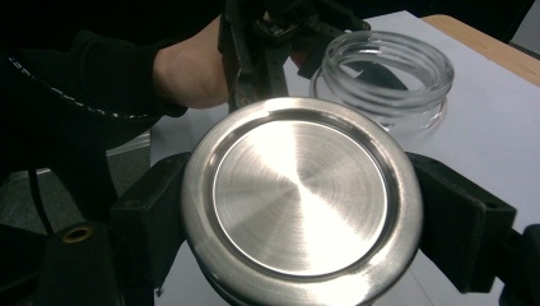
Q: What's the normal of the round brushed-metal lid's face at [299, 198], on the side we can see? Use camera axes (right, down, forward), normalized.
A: [0.00, -0.48, -0.88]
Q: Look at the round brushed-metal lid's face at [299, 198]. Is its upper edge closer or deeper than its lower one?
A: Deeper.
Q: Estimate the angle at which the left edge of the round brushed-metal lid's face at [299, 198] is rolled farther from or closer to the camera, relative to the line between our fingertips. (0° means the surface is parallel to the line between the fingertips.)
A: 1° farther.
